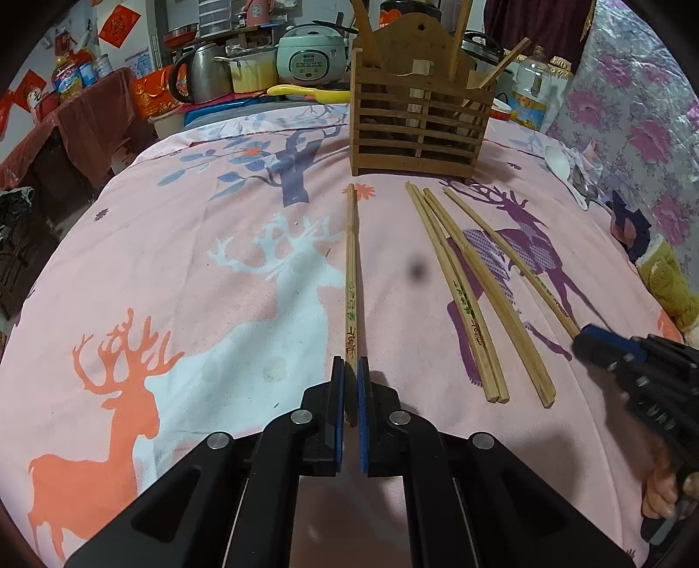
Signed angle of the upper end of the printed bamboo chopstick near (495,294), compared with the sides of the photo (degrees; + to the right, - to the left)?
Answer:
-31
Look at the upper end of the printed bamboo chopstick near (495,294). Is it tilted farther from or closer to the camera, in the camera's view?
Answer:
Farther
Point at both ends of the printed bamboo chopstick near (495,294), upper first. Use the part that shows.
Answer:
(423,191) and (551,406)
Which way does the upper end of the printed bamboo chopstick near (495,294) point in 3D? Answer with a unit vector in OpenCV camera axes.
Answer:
x=-0.22, y=-0.75, z=0.62
